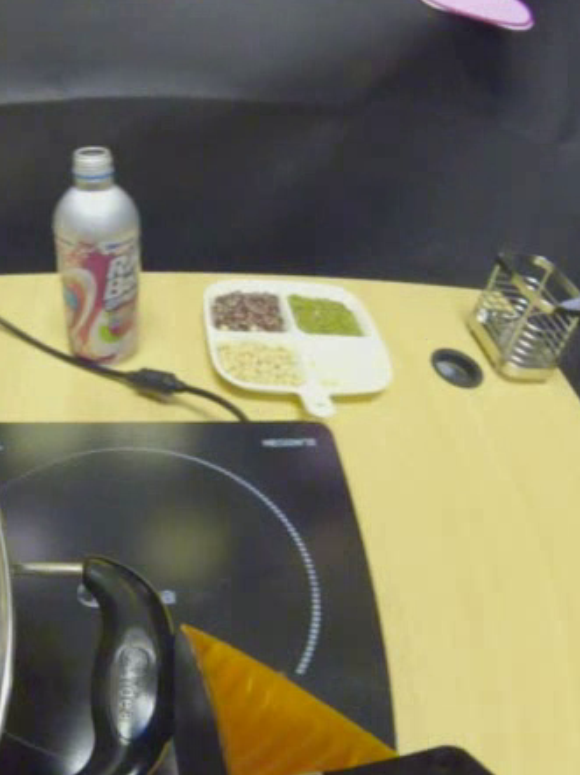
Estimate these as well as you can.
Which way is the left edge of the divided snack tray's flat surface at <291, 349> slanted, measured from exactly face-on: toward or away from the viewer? toward the viewer
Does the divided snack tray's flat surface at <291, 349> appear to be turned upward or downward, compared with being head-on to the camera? upward
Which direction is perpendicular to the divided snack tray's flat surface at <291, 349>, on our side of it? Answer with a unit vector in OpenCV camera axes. (0.15, -0.70, -0.70)
